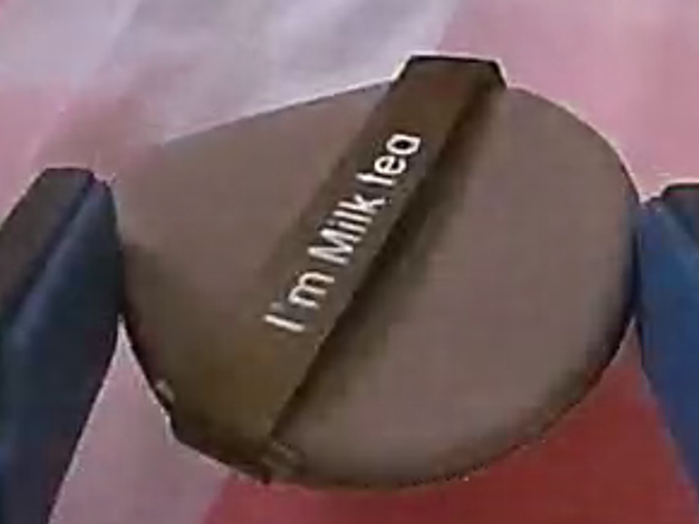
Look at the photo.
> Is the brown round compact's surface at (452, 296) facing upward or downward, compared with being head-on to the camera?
Up
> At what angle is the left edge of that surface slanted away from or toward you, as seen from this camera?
0°
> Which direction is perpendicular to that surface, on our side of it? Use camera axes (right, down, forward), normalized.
x=-0.05, y=-0.50, z=-0.87
